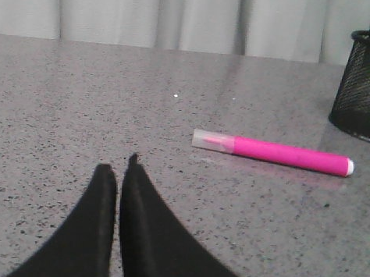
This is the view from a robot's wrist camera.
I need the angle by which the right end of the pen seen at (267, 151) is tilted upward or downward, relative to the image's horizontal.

Downward by 11 deg.

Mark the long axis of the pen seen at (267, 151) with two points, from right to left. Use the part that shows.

(353, 169) and (193, 136)

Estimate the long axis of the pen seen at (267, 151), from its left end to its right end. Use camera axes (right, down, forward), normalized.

x=0.98, y=0.19, z=0.00

